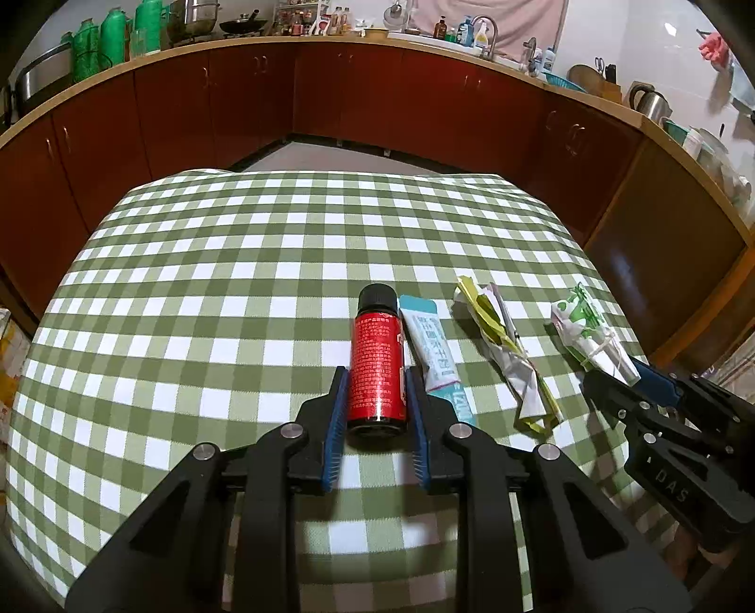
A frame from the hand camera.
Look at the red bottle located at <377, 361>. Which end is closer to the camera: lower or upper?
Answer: the lower end
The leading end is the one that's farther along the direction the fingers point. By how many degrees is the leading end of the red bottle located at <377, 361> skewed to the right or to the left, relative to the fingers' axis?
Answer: 2 deg to the right
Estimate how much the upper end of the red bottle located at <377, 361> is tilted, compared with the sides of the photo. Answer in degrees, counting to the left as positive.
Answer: -2
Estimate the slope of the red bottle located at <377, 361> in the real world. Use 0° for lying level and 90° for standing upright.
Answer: 0 deg
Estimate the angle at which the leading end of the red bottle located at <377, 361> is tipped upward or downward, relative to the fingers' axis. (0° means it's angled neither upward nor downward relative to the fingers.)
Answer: 35 deg upward
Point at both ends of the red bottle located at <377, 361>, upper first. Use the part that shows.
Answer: <380, 283> and <374, 439>
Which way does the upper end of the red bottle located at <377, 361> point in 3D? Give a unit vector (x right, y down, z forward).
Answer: x=0.03, y=-0.77, z=0.64
